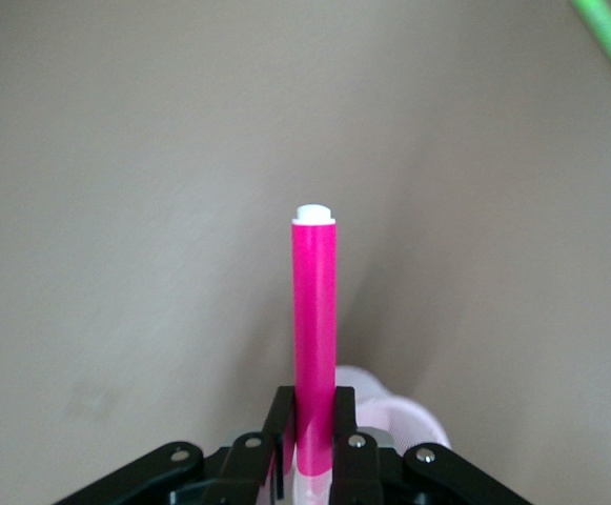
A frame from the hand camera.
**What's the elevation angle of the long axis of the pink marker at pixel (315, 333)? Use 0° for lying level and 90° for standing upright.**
10°.

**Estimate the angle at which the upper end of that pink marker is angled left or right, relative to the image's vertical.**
Left by 1°.

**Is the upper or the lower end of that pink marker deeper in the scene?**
The lower end.

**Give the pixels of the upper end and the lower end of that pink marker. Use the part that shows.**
(314, 205) and (317, 477)

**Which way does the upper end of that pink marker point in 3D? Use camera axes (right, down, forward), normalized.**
(-0.01, -0.99, -0.14)

